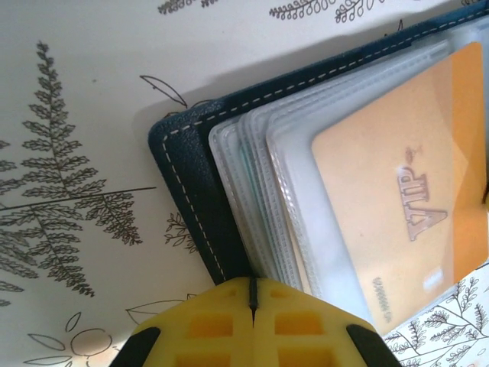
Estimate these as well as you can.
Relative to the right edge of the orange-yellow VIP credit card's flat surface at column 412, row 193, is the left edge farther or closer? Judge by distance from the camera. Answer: closer
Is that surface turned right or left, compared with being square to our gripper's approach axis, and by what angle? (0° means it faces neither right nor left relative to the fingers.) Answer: 19 degrees right
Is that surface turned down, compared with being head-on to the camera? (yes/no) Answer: yes
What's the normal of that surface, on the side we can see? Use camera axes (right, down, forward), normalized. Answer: [0.30, 0.34, -0.89]
